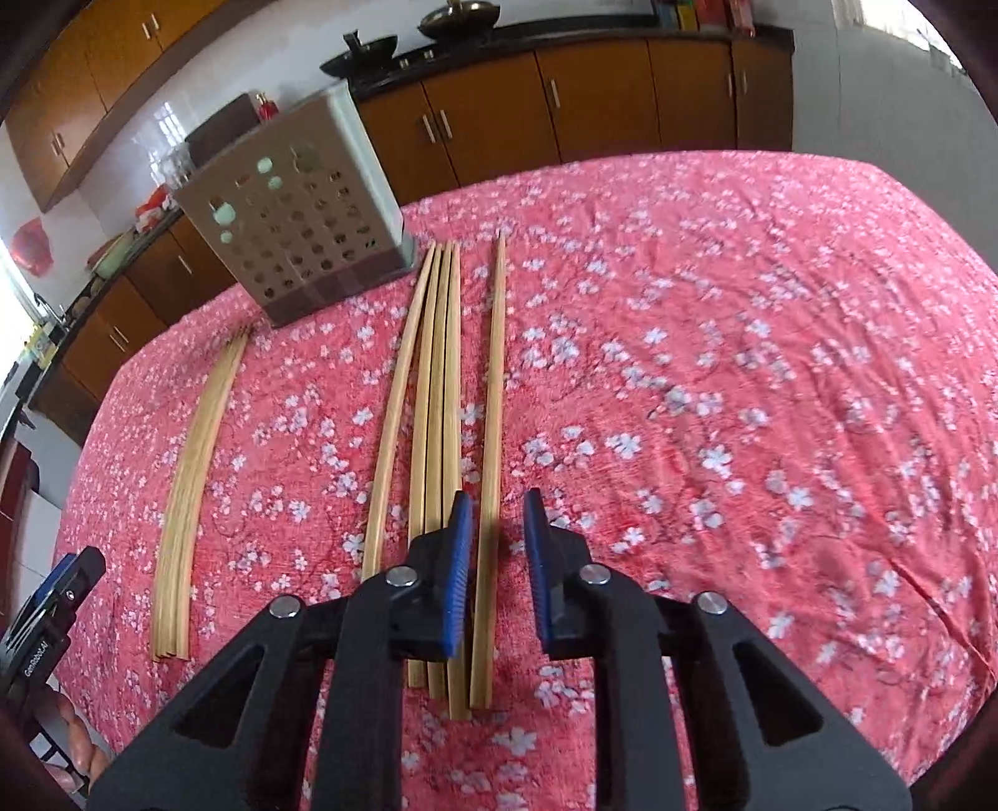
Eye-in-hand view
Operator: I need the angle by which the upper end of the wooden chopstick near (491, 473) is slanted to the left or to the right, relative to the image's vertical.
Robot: 2° to the right
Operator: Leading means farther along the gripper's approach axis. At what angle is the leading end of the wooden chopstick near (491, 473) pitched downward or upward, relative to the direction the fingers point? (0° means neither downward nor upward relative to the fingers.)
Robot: 40° upward
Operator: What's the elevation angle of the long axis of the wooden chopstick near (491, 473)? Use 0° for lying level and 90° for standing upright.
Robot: 1°
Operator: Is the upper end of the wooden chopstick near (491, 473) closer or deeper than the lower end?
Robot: Deeper
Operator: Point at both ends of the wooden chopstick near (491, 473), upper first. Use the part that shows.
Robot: (501, 234) and (481, 708)
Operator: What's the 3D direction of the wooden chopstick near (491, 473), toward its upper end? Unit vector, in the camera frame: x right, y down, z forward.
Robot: x=0.03, y=-0.82, z=0.58
